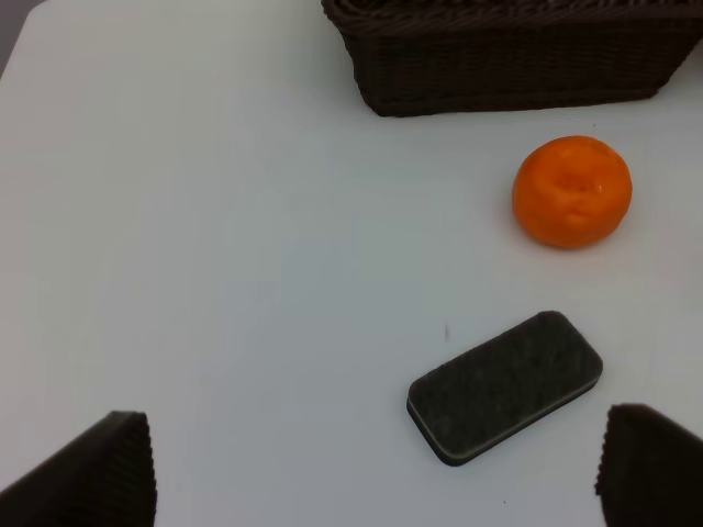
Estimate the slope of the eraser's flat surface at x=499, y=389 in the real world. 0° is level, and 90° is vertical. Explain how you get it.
Normal (right, down, forward): x=0.00, y=-0.56, z=-0.83
Up: x=0.00, y=-0.57, z=-0.82
Result: 1 deg

